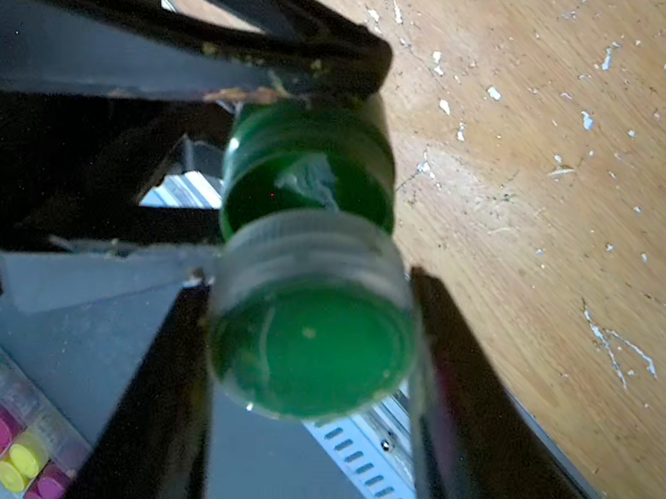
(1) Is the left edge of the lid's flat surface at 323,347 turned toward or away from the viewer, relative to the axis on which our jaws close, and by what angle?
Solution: 1 degree away from the viewer
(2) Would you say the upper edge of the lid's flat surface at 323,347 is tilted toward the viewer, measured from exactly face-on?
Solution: yes
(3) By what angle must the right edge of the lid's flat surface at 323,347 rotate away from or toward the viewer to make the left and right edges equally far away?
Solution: turn it 2 degrees toward the viewer
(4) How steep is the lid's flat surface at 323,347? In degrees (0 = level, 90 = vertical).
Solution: 18 degrees
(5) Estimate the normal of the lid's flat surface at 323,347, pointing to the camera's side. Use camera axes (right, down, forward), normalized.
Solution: (0.04, 0.63, -0.78)
